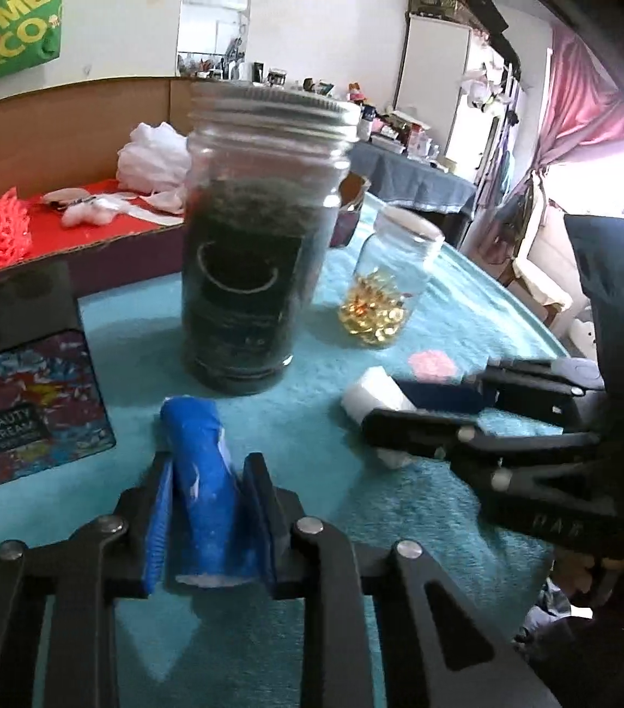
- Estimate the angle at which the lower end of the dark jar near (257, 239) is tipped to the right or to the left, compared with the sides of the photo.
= Left by 8°
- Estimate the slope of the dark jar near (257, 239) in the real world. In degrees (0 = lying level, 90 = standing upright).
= 88°
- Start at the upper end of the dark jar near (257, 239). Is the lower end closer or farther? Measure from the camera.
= Farther
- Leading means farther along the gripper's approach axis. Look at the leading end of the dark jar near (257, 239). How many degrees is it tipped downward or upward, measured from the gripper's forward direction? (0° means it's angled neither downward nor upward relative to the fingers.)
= Down by 58°
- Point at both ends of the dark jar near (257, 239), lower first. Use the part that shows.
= (234, 393) and (276, 87)
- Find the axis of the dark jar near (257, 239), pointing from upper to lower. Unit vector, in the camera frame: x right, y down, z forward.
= (-0.26, 0.73, 0.63)
